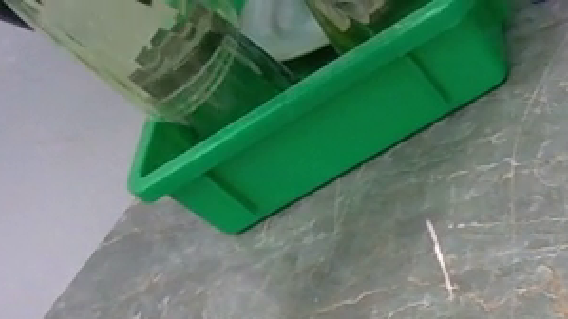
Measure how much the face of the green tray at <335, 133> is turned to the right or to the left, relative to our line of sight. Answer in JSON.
{"direction": "right", "degrees": 4}

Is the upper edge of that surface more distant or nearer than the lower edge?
nearer

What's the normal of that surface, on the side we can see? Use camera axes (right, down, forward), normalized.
x=0.02, y=0.71, z=-0.70

